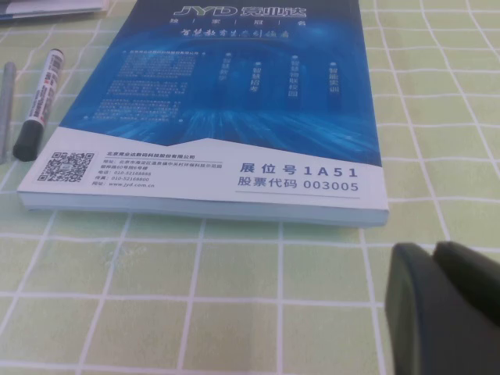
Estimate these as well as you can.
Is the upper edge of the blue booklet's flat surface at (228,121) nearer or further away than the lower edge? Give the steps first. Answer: Normal (right, down, forward): (-0.03, -0.71, -0.70)
Result: further away
